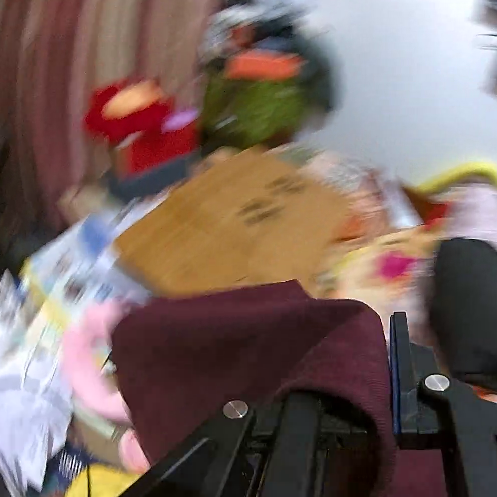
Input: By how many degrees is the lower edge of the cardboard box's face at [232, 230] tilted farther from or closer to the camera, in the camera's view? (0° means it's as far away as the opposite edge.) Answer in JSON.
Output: {"direction": "closer", "degrees": 49}
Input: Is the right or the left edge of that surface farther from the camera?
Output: Right.
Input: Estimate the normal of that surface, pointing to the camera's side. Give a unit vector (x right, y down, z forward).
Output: (0.17, -0.71, -0.68)
